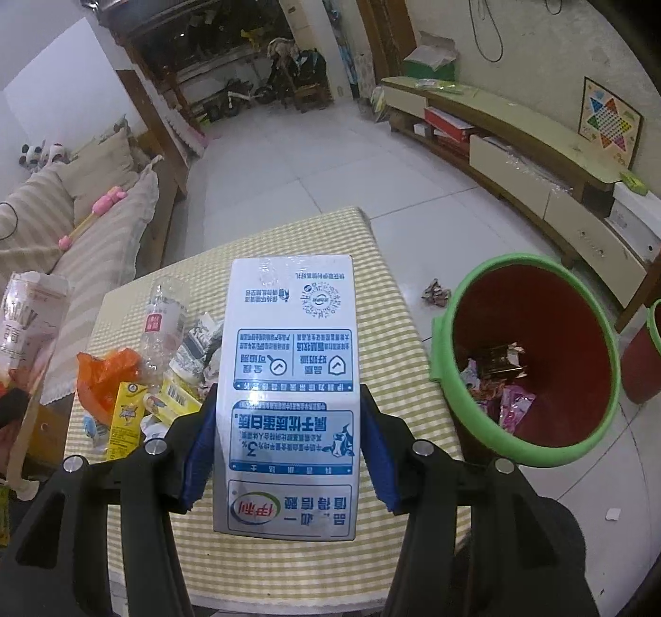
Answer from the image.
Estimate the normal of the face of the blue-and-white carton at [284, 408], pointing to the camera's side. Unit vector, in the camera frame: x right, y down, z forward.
x=0.03, y=-0.40, z=-0.92
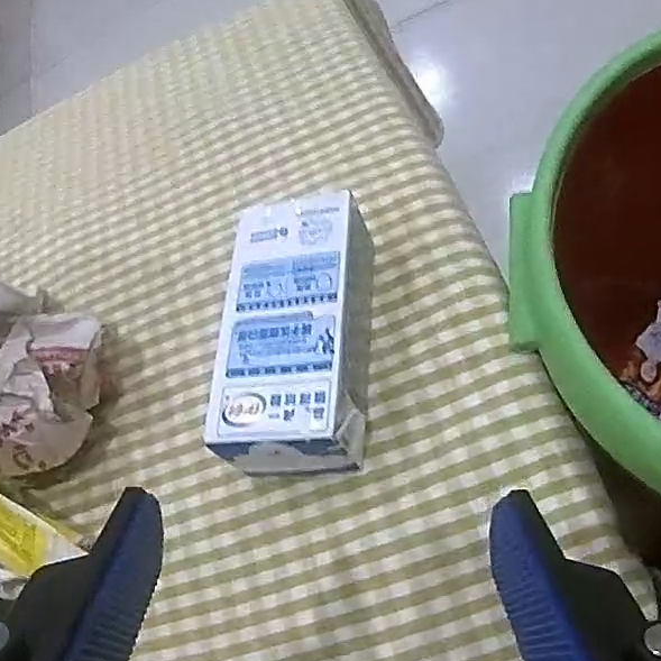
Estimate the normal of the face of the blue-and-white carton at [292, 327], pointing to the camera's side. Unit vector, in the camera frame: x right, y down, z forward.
x=-0.31, y=-0.48, z=-0.82
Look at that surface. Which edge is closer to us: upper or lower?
The lower edge.
